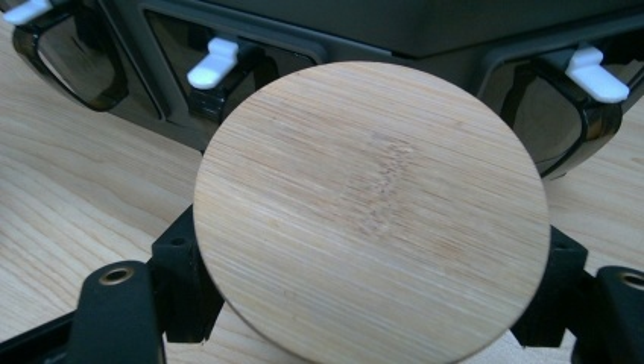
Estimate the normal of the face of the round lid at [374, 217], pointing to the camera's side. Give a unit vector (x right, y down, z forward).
(-0.02, -0.39, -0.92)

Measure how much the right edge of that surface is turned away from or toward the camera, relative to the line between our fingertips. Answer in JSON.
{"direction": "toward", "degrees": 2}

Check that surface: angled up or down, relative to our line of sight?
Up

